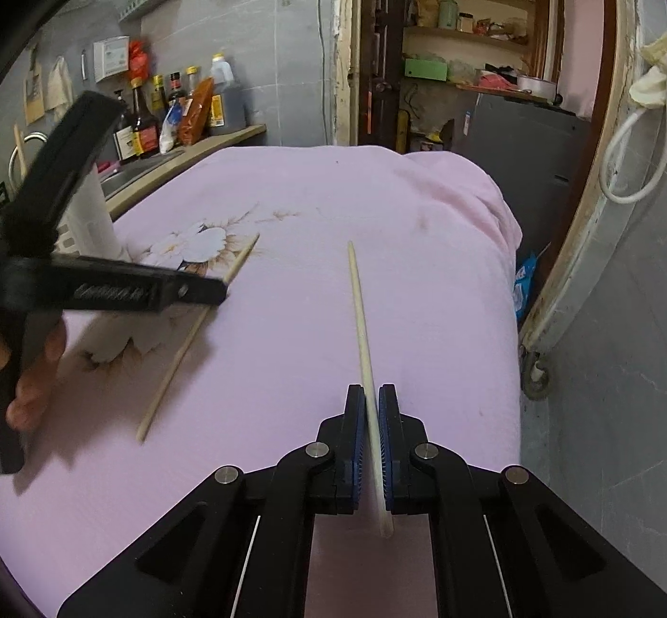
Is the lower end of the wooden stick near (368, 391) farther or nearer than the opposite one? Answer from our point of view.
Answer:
Nearer.
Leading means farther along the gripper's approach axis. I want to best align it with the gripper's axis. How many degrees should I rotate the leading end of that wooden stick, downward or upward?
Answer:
Turn it downward by 31 deg.
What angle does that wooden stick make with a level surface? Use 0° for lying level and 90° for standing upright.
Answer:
3 deg.
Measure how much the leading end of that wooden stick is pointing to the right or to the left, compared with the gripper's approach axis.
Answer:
To the left by 7 deg.
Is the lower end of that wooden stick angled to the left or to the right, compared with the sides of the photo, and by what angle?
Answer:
To the right by 7 deg.
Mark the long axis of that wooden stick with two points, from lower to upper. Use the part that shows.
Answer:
(386, 538) and (351, 241)
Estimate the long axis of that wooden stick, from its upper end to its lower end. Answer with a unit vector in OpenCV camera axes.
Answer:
x=0.01, y=0.69, z=-0.72
